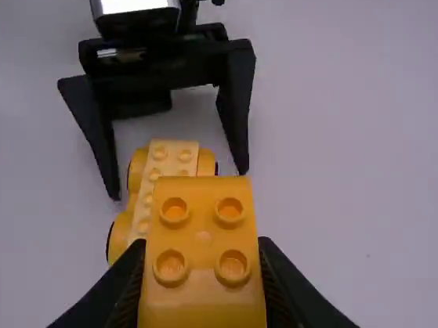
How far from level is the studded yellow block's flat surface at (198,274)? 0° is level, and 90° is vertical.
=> 2°
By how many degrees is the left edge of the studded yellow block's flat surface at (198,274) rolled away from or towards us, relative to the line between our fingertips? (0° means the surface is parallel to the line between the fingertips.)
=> 1° towards
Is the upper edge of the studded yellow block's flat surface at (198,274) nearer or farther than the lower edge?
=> Farther
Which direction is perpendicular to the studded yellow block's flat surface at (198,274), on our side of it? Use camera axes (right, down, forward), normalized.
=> x=0.04, y=-0.56, z=-0.82
